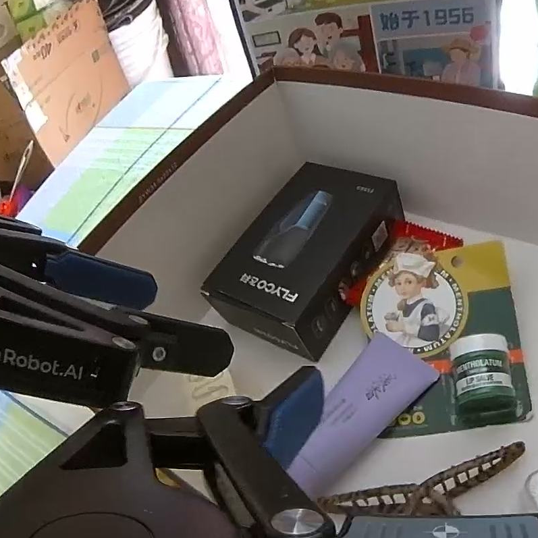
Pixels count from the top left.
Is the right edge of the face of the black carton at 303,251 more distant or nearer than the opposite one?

nearer

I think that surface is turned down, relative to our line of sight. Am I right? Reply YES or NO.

NO

